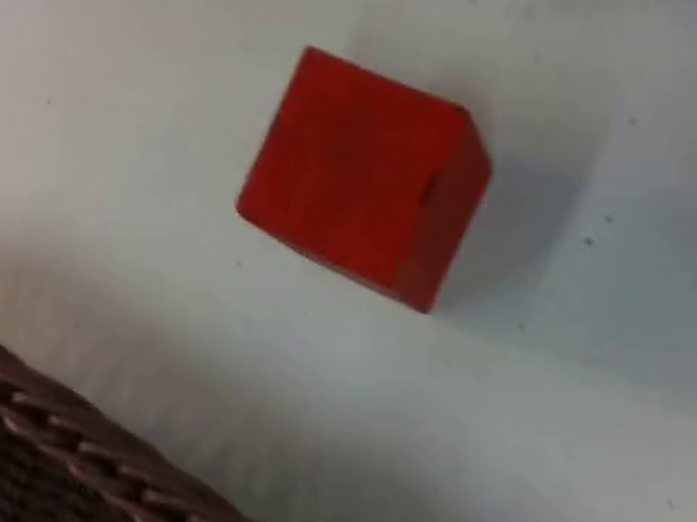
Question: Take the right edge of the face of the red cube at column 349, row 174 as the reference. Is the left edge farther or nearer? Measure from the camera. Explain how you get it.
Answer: Normal (right, down, forward): [-0.31, -0.21, -0.93]
Result: farther

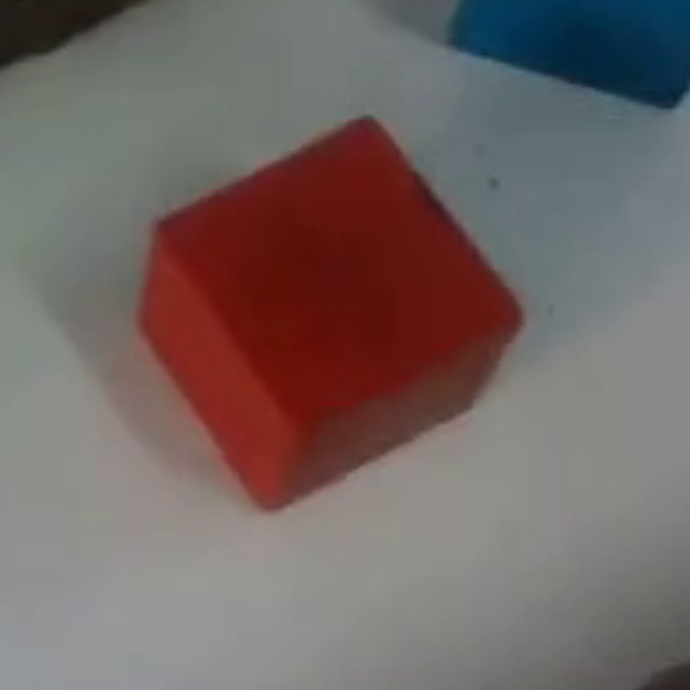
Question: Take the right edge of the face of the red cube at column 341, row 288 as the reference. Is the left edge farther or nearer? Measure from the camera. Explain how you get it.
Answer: Normal (right, down, forward): [0.14, -0.36, -0.92]
Result: nearer

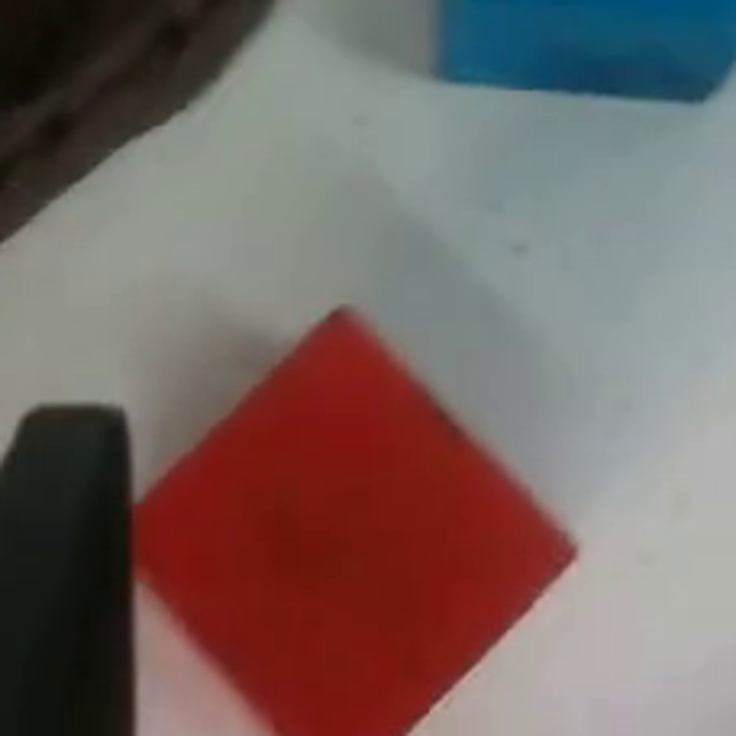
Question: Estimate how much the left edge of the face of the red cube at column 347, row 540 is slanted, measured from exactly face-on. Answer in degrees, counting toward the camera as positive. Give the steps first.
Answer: Normal (right, down, forward): [0.00, -0.14, -0.99]
Result: 0

